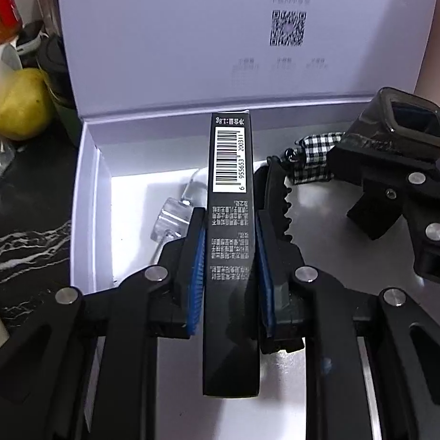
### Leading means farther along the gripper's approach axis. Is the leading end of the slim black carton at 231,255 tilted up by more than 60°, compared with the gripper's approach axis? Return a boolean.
False

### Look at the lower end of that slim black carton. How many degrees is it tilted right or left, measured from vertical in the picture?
1° left.

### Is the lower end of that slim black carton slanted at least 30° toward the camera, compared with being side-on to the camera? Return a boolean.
False

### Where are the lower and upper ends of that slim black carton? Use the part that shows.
229,398 and 232,110

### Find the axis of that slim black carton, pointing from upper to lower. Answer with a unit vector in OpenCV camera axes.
x=-0.03, y=0.94, z=-0.33

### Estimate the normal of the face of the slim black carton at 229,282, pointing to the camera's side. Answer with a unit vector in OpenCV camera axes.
x=0.02, y=-0.33, z=-0.95

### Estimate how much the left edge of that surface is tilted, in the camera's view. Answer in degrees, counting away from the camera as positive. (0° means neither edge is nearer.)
-3

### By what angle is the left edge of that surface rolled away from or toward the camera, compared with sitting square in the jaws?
2° toward.

